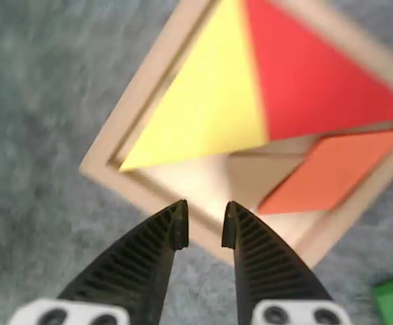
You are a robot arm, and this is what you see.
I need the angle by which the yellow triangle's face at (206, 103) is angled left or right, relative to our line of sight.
4 degrees left
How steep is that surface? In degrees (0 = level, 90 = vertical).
2 degrees
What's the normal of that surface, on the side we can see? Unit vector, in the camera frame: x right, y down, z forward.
[-0.11, 0.21, -0.97]
